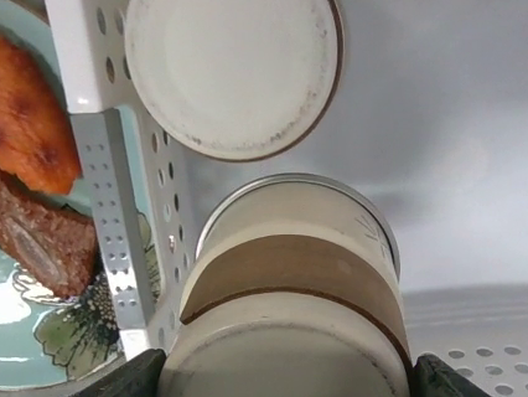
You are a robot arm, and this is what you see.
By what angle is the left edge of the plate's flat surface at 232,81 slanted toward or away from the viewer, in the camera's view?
Away from the viewer by 9°
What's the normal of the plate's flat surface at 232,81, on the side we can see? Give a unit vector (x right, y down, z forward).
x=-0.11, y=0.26, z=-0.96
